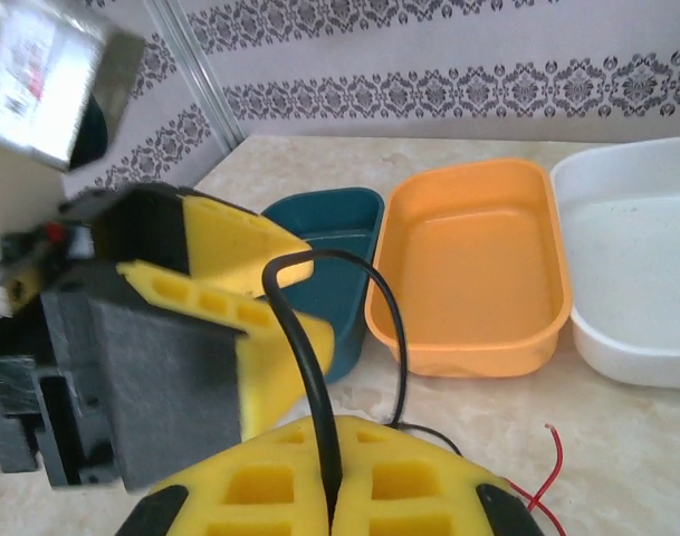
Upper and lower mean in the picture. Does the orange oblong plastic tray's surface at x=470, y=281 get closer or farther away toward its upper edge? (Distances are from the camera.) farther away
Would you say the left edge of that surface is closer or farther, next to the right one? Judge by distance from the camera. farther
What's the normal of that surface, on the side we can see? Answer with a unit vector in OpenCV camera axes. (-0.32, -0.68, -0.66)
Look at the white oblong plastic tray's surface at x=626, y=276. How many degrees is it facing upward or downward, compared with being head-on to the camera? upward by 43°
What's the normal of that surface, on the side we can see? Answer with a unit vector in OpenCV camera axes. (-0.29, -0.68, -0.67)
